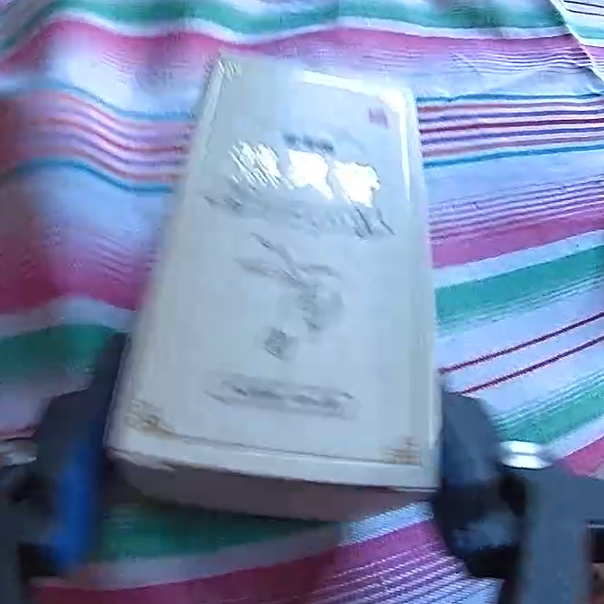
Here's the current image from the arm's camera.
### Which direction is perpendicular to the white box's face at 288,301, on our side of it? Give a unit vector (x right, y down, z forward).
(0.15, -0.43, -0.89)

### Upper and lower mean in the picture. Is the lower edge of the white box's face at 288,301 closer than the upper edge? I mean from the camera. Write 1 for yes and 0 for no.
1

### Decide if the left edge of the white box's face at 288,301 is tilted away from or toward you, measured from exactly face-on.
toward

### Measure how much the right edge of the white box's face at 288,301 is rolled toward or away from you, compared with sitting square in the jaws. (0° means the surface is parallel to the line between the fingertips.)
away by 5°

